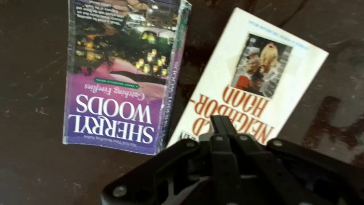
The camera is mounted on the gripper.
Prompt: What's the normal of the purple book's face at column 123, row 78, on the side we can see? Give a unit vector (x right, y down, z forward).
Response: (-0.06, 0.23, -0.97)

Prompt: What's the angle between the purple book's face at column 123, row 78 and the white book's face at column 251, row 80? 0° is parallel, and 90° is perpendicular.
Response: 1 degree

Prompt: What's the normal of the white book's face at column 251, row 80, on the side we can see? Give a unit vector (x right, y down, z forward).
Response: (-0.05, 0.22, -0.98)

